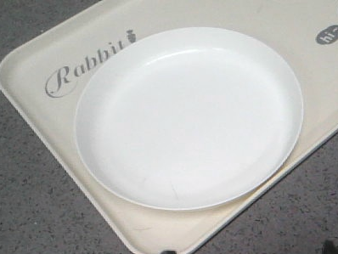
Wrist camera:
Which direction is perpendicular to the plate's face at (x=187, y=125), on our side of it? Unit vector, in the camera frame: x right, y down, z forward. x=-0.22, y=-0.58, z=-0.79
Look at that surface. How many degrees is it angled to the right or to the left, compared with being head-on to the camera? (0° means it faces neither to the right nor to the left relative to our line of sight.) left by 13 degrees
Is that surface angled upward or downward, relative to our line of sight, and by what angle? up by 36 degrees
